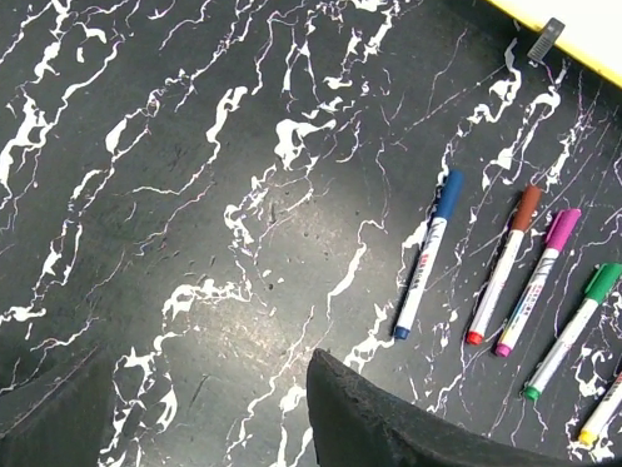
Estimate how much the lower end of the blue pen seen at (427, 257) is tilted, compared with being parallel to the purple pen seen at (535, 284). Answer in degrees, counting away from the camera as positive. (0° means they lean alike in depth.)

5

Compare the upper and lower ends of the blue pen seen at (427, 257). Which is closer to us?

Lower

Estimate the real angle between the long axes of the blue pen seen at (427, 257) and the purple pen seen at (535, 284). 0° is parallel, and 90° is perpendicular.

9°

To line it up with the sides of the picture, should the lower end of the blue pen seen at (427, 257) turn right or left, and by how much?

Turn it right by 19°

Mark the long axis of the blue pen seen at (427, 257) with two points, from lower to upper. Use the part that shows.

(398, 339) and (457, 170)

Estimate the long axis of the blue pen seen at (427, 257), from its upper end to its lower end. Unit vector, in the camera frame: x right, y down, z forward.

[-0.34, 0.88, -0.34]

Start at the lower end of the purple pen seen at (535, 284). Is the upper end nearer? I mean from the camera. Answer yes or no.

No

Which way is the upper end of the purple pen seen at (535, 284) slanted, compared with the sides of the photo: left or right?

Right

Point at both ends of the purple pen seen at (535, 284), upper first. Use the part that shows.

(571, 207) and (502, 356)

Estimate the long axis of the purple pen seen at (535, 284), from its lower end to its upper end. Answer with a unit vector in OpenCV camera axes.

[0.46, -0.79, 0.39]

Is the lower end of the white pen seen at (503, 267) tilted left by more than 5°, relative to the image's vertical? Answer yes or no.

Yes

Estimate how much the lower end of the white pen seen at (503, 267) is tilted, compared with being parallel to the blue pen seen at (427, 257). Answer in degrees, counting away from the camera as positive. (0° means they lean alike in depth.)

-2

